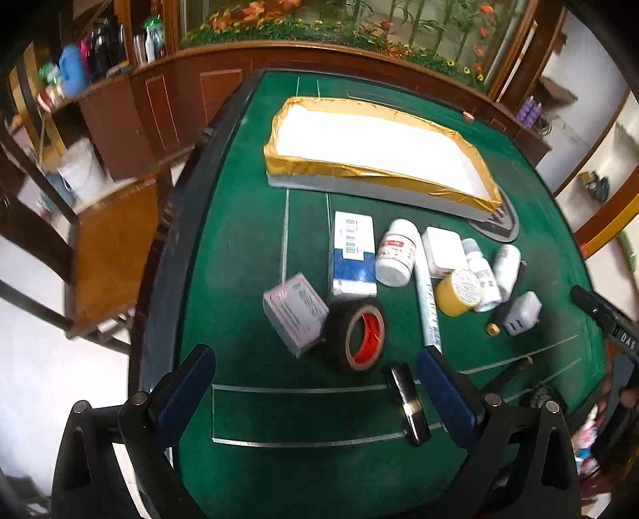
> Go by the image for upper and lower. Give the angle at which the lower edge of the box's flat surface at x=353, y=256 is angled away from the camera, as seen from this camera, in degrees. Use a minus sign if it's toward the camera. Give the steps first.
Normal (right, down, forward): (0.13, -0.48, -0.87)
Result: -31
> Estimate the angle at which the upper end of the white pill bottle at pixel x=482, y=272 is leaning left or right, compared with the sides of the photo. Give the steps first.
Ends: upper x=465, y=238; lower x=497, y=306
Result: 25 degrees left
